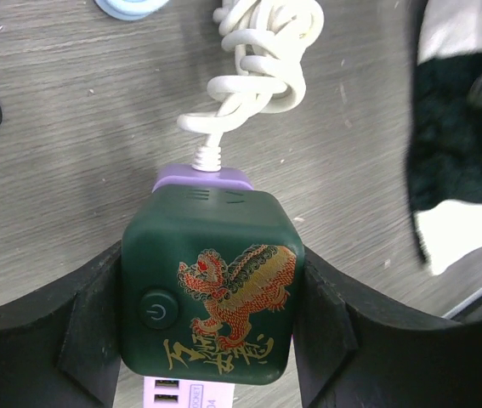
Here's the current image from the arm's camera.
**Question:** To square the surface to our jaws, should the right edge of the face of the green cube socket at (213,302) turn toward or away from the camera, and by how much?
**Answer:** 0 degrees

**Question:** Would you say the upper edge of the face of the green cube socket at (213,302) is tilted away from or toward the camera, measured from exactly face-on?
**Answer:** toward the camera

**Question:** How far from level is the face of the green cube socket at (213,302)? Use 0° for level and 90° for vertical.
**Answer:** 28 degrees

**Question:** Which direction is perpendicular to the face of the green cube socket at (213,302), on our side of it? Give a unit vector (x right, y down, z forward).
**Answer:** [0.08, 0.20, -0.98]

